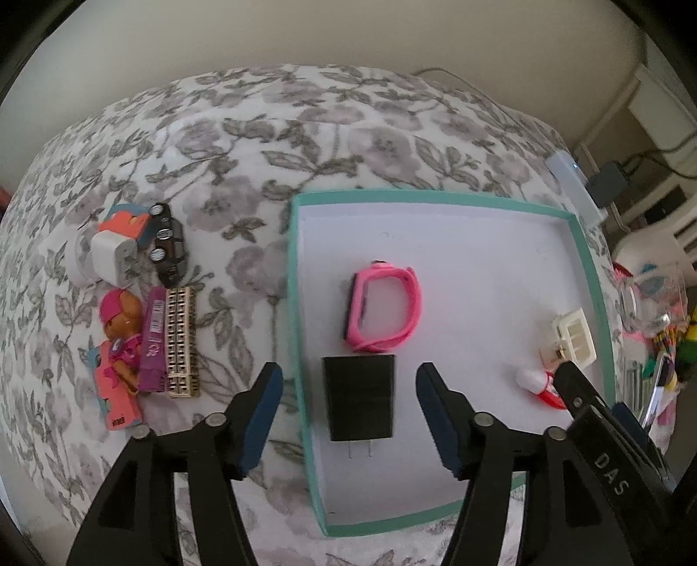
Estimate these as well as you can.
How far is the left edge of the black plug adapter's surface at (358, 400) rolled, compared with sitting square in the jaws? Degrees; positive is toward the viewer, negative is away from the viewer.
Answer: 2
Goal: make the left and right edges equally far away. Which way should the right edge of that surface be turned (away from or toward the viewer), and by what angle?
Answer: Turn it 5° toward the viewer
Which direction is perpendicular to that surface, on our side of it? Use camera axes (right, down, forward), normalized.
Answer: [0.05, -0.25, -0.97]
